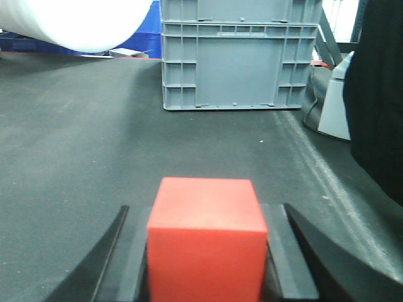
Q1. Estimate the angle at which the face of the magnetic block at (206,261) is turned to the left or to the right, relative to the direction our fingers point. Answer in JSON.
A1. {"direction": "left", "degrees": 1}

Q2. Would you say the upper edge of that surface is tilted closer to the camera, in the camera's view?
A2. yes

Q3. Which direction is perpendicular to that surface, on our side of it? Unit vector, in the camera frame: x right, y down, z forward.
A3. (-0.01, 0.28, -0.96)

